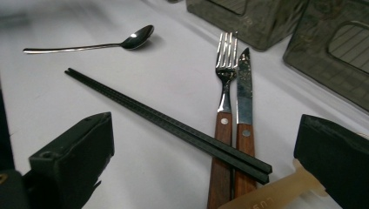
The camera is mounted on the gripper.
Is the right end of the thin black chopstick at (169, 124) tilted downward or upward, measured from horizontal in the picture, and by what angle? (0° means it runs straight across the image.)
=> 28° down
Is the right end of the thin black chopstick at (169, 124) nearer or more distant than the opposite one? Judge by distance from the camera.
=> Nearer
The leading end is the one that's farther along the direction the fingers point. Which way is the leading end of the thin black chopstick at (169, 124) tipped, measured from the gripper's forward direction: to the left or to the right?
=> Left
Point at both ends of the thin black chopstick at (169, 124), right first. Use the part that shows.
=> (270, 177) and (66, 70)
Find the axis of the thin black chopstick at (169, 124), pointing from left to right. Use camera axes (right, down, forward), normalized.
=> [0.82, 0.37, -0.43]
